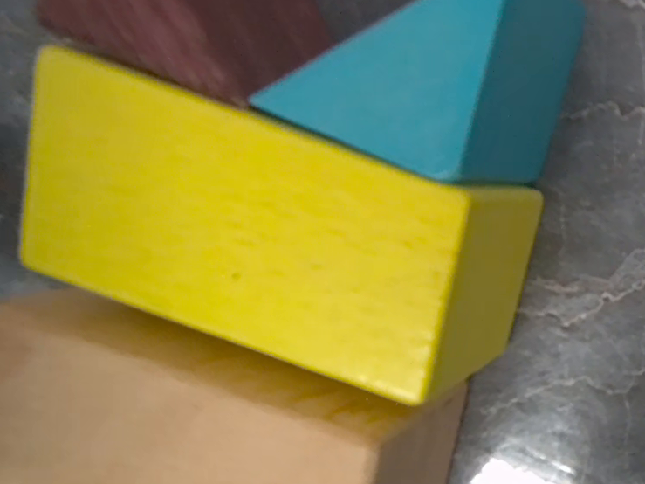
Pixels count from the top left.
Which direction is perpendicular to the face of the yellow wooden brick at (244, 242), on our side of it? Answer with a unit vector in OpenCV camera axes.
[-0.58, 0.09, -0.81]

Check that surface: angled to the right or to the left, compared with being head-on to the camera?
to the left

